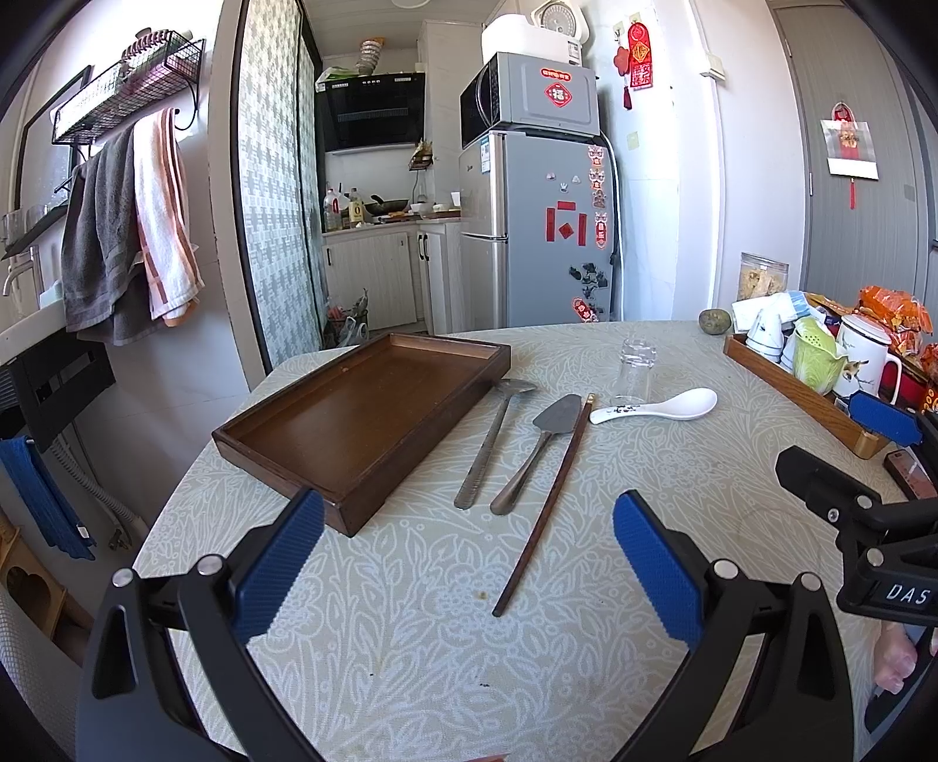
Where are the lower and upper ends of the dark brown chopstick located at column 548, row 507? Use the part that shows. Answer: column 495, row 616 and column 592, row 393
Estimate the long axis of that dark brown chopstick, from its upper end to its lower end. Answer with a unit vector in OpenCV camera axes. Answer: [-0.44, 0.42, -0.79]
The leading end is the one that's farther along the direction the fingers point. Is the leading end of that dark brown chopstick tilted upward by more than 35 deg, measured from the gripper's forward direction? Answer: No
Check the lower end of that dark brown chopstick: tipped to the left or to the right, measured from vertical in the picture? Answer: To the left
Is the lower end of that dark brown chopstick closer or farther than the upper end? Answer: Closer
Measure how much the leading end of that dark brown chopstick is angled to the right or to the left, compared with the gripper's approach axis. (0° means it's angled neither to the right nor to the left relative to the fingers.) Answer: 28 deg to the right
